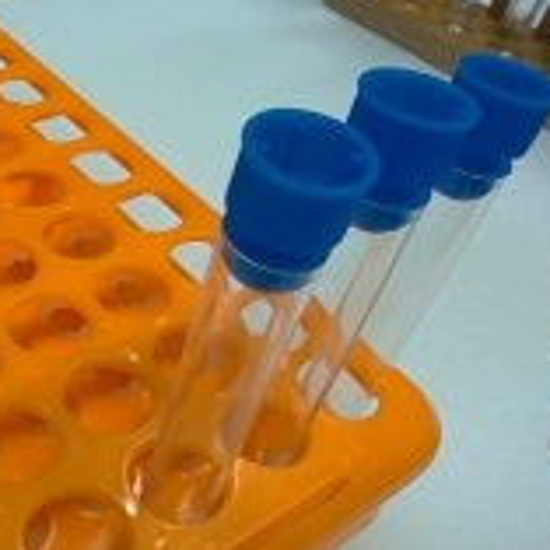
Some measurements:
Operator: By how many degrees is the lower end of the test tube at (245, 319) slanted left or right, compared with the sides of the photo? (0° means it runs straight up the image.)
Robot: Left by 20 degrees
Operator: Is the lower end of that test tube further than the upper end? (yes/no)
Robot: Yes
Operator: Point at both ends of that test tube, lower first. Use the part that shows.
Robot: (169, 521) and (321, 115)
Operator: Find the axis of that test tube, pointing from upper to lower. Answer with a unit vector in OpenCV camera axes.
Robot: [-0.27, 0.72, 0.64]
